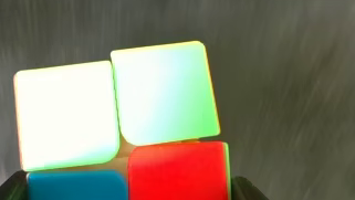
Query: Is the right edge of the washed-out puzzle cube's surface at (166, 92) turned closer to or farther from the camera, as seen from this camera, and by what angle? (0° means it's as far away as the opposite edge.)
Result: 7 deg farther
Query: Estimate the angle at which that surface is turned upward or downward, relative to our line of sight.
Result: 13 deg up
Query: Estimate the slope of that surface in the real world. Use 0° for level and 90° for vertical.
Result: 3 deg
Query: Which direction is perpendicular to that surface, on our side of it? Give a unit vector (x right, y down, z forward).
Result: x=0.14, y=-0.20, z=-0.97
